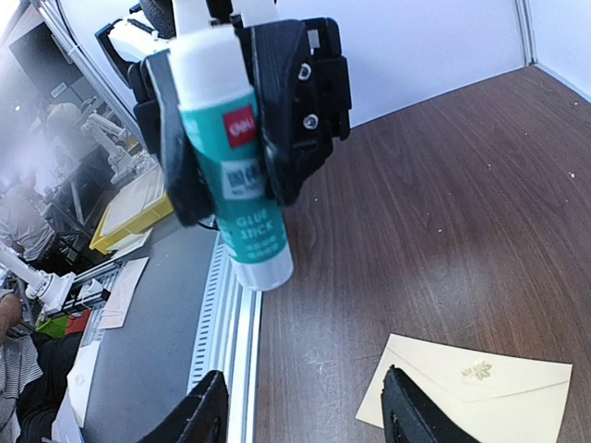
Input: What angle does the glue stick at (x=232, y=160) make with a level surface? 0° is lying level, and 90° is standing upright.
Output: 69 degrees
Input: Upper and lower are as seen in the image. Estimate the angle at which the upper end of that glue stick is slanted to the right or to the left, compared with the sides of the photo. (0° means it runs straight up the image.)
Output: left by 15 degrees
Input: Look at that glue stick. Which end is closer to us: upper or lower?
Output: upper
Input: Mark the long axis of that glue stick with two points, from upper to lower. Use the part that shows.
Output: (x=201, y=30) and (x=269, y=289)
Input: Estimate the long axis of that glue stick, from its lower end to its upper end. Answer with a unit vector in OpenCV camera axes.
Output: (-0.16, -0.83, -0.53)
